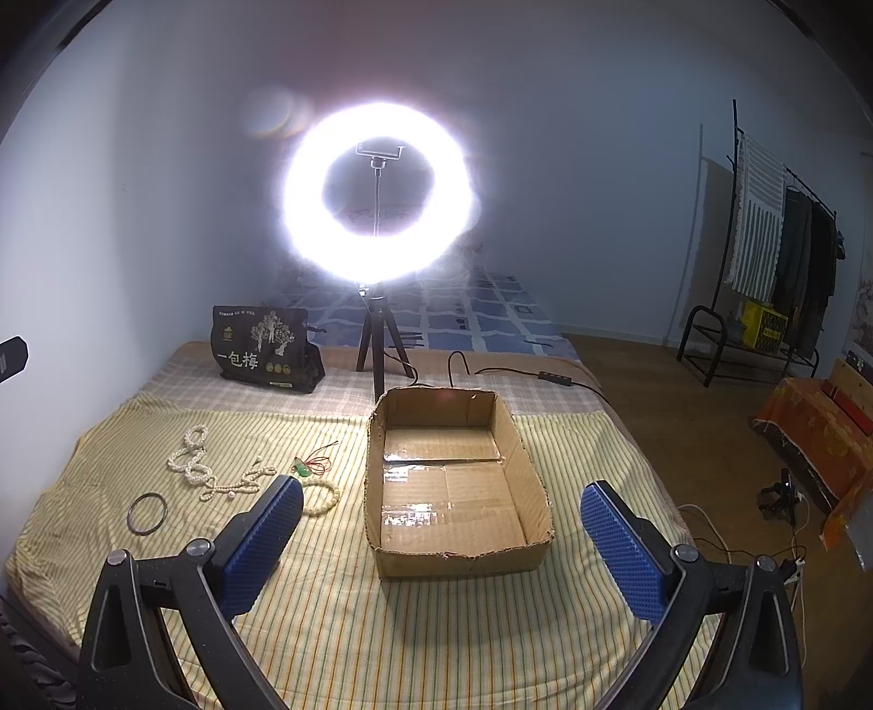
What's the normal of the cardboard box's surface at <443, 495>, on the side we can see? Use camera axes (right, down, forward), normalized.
x=0.06, y=-0.90, z=-0.43
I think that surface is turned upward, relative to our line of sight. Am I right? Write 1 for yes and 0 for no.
1
